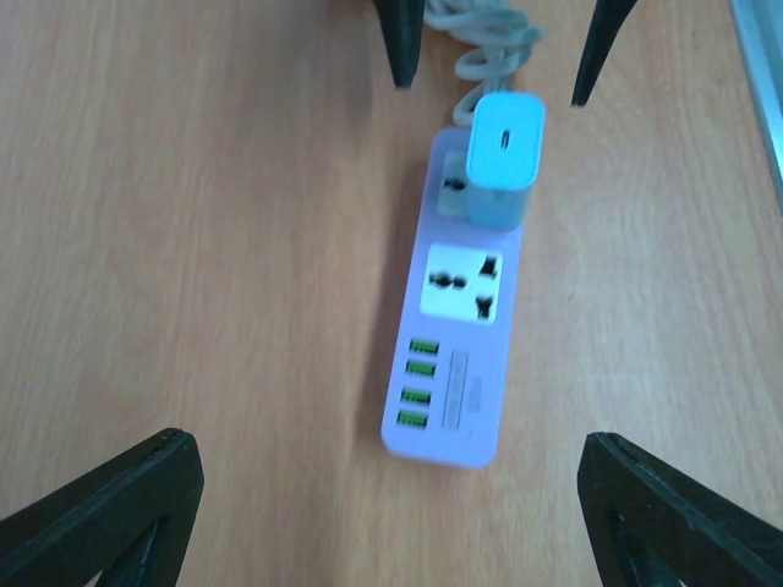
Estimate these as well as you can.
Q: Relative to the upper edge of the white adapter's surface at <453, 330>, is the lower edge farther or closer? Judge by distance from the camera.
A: closer
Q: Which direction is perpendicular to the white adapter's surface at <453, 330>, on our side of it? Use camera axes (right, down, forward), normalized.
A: x=-0.06, y=-0.27, z=-0.96
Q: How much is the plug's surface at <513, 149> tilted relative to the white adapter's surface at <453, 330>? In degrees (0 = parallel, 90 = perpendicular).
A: 6°
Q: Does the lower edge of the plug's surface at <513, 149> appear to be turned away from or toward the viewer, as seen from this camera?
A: toward
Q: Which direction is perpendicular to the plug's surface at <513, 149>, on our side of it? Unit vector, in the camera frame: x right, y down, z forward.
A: x=-0.15, y=-0.25, z=-0.96
